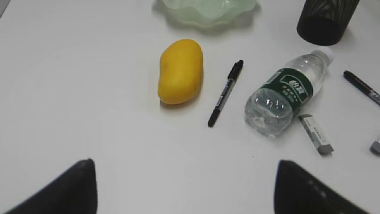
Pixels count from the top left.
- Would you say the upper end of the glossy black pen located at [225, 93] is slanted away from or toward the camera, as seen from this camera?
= away
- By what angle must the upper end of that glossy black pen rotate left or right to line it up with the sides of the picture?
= turn it 26° left
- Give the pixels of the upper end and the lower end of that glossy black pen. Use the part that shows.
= [241, 60] and [209, 126]
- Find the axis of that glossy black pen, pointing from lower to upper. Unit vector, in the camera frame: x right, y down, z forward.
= [0.40, -0.72, 0.57]
